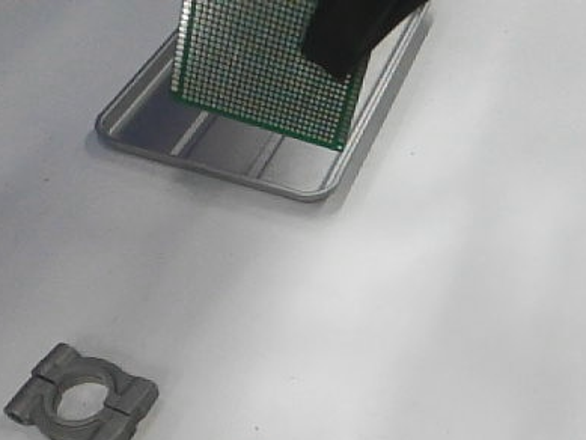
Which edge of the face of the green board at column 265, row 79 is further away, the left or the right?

The left edge.

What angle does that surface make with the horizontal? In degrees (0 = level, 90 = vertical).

67°.

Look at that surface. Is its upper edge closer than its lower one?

Yes.

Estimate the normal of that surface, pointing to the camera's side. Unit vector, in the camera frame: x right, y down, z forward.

(-0.17, 0.36, -0.92)

